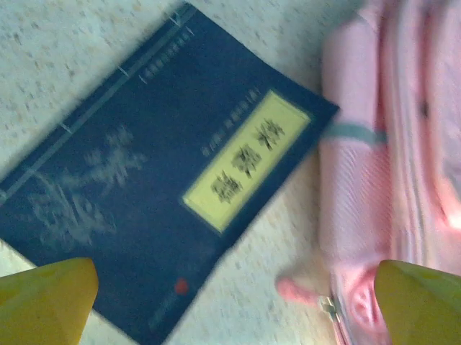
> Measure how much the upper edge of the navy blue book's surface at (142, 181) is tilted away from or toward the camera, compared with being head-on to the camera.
Away by 6 deg.
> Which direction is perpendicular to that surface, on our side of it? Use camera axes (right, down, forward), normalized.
(0.18, -0.14, -0.97)
